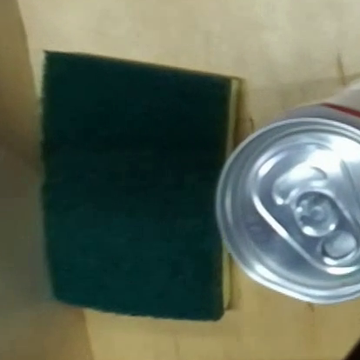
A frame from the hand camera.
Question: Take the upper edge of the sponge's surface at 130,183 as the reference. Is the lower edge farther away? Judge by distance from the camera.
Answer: yes

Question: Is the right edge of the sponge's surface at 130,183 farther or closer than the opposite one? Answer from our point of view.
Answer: closer

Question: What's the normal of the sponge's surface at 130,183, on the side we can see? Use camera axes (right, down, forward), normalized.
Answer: [-0.45, 0.18, -0.87]

